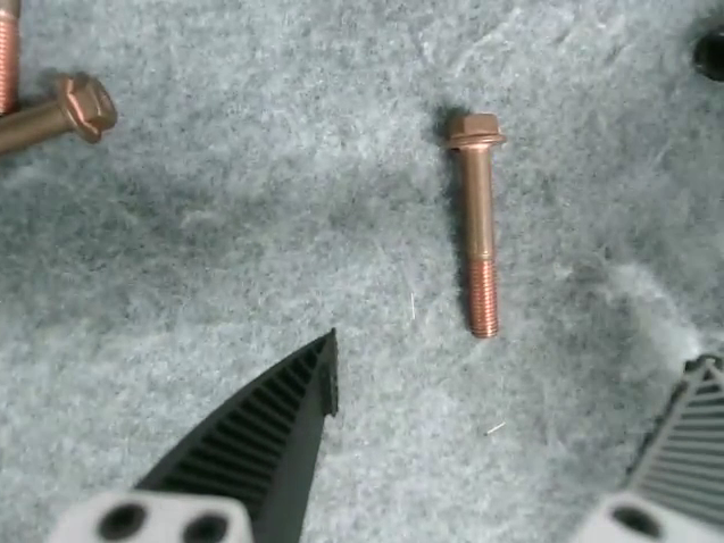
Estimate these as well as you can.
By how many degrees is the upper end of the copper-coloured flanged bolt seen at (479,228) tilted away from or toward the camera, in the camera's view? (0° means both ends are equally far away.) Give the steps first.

Ends: upper (473,114); lower (485,337)
Axis, lower to upper (right, down, forward): (-0.09, -0.98, -0.16)
Result: toward the camera by 6°

